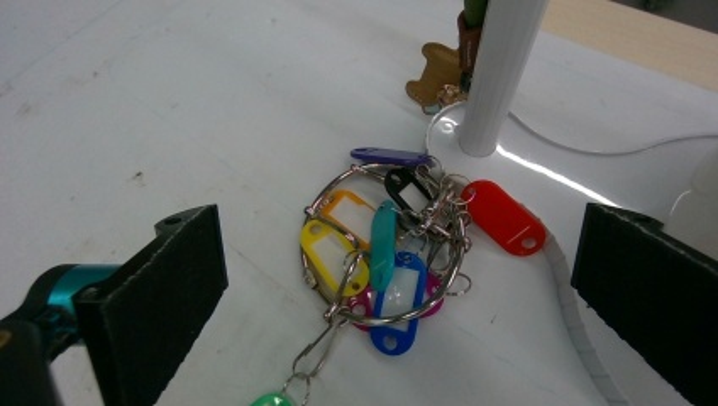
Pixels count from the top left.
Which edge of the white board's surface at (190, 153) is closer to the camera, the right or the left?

right

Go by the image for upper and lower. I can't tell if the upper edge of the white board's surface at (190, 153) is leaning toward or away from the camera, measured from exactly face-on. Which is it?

away

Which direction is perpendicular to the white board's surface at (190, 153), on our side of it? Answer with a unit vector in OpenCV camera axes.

(-0.11, -0.44, -0.89)

